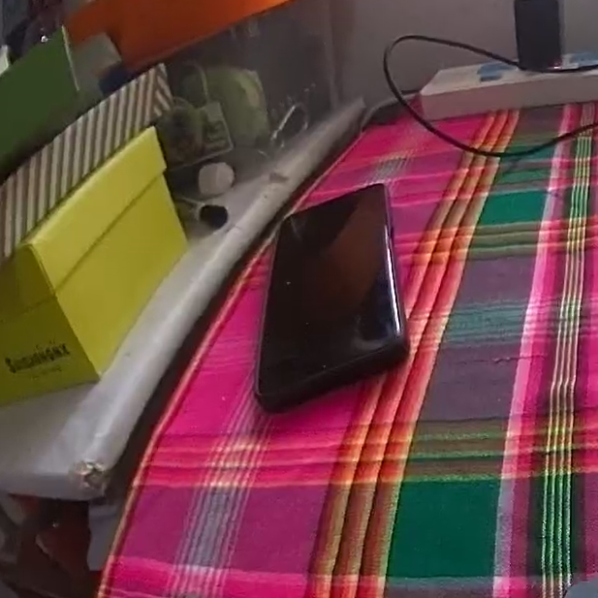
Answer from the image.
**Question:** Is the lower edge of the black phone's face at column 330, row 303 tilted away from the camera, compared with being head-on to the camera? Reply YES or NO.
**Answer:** NO

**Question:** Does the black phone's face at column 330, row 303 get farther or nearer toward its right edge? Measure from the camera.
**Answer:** nearer

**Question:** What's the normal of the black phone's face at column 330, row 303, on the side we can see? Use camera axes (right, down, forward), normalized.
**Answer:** [-0.39, -0.77, -0.51]

